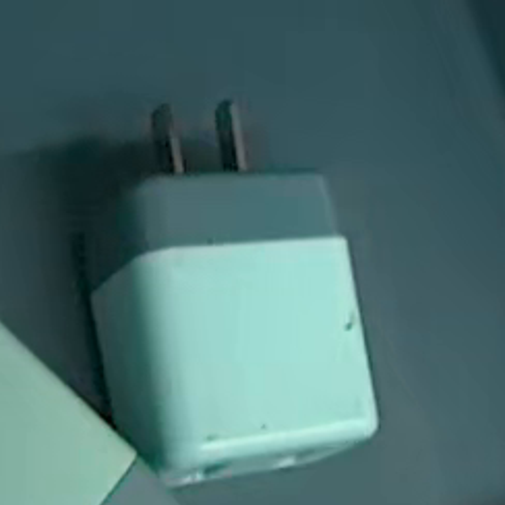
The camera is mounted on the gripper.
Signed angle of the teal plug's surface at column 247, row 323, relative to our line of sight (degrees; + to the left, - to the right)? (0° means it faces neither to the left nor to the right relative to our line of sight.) -29
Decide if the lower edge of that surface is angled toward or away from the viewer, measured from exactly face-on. Toward the viewer.
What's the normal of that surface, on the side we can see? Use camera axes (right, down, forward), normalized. [0.47, -0.28, -0.84]
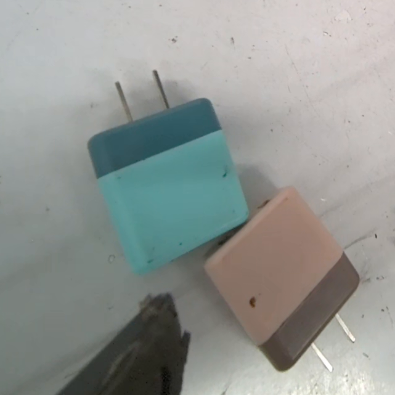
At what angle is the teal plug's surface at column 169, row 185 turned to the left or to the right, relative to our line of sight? To the right by 7 degrees.
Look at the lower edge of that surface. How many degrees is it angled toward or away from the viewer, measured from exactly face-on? Away from the viewer by 1 degree.
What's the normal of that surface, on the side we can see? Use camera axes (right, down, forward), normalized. [0.18, 0.04, -0.98]
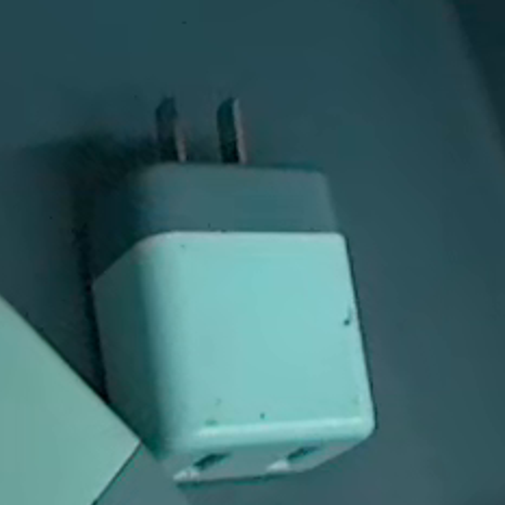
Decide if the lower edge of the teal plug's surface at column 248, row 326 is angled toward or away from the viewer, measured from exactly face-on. Toward the viewer.
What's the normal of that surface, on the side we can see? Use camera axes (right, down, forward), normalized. [0.49, -0.31, -0.81]
